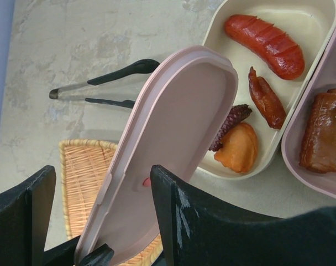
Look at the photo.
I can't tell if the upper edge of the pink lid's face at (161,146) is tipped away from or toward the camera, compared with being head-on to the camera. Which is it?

Toward the camera

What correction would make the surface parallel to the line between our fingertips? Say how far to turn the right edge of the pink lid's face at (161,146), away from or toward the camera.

Turn it 37 degrees toward the camera

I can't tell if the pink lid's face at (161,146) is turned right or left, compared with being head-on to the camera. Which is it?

Right

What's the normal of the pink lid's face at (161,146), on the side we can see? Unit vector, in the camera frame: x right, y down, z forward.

[0.74, 0.45, -0.49]

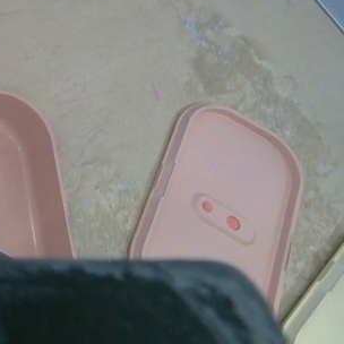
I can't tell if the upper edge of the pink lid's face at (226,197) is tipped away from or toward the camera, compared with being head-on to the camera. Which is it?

Away from the camera

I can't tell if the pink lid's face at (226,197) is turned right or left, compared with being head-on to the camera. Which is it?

Right

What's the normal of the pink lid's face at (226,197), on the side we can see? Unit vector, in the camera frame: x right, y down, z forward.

[0.58, -0.28, -0.76]

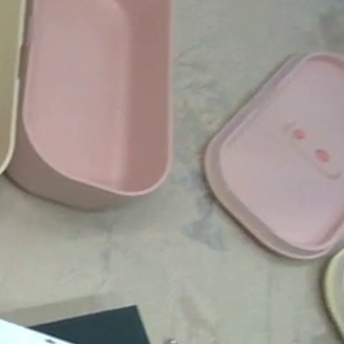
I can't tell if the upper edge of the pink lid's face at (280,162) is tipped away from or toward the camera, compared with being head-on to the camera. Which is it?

Away from the camera

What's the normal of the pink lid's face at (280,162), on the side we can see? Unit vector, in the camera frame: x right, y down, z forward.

[0.64, -0.35, -0.68]

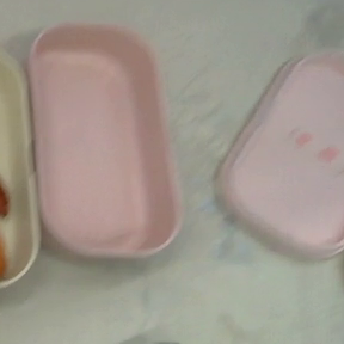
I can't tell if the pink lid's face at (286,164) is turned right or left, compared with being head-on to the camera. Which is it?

Right

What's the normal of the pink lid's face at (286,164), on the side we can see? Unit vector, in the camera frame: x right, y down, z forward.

[0.49, -0.35, -0.80]

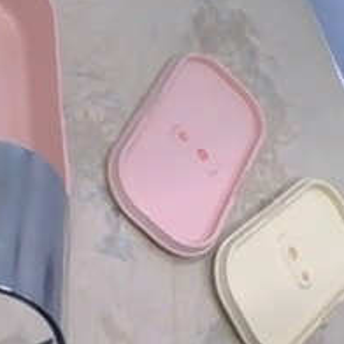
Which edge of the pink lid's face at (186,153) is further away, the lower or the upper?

The upper edge

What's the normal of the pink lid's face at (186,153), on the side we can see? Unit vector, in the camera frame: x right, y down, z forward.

[0.62, -0.40, -0.68]

